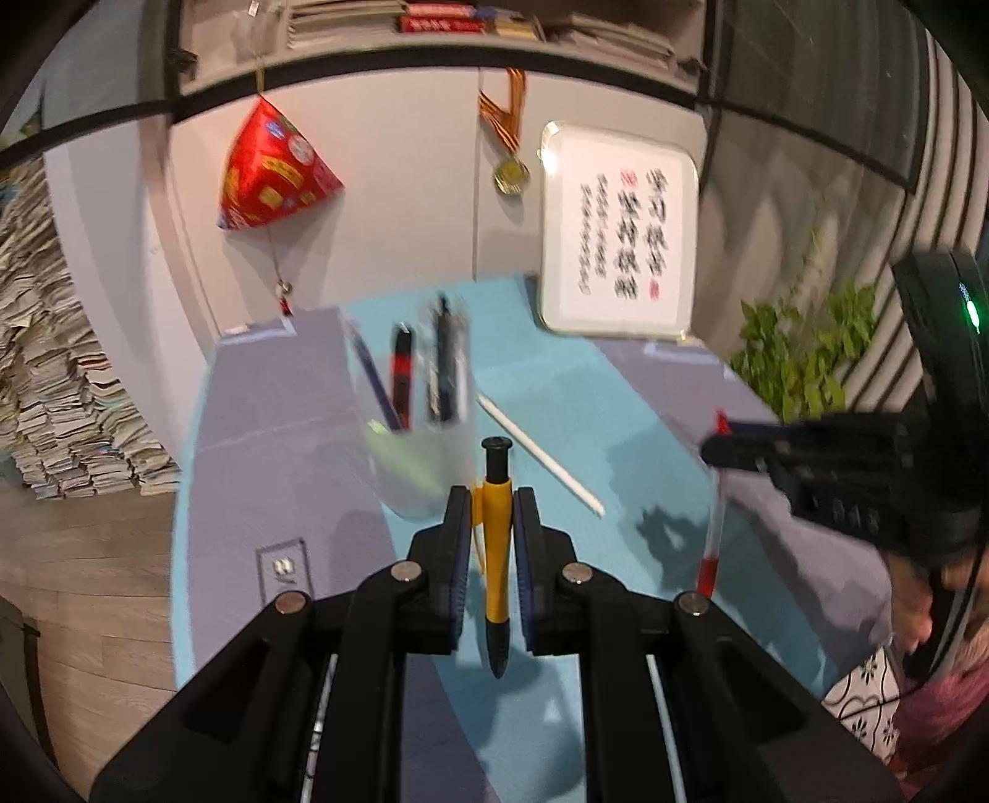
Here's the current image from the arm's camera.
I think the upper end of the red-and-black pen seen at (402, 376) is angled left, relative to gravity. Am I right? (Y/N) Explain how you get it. Ends: upper (403, 323); lower (402, 429)
Axis, lower to upper (right, down, forward): (0.05, -0.98, -0.21)
Up: (0.05, -0.71, -0.70)
Result: N
